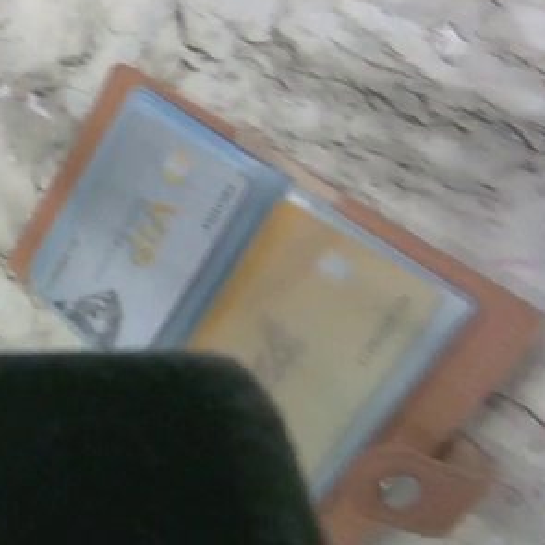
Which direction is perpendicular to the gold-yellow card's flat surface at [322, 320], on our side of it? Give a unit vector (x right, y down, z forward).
x=-0.48, y=-0.04, z=-0.88

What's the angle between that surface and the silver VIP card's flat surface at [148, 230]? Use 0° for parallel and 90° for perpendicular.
4 deg

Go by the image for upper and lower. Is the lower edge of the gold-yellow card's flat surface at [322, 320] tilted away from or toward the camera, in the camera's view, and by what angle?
0 deg

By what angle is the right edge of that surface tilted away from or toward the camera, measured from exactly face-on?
toward by 26 deg

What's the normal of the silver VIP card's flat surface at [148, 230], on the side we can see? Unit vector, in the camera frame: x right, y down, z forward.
x=-0.43, y=0.00, z=-0.90

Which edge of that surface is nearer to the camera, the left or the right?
right

